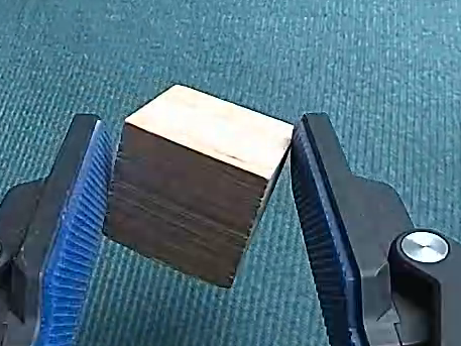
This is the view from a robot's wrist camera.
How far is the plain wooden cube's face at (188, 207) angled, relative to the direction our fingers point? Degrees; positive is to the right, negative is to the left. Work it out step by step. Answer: Normal (right, down, forward): [-0.32, 0.42, -0.85]
Fingers: [-0.04, -0.55, 0.83]
Result: -21
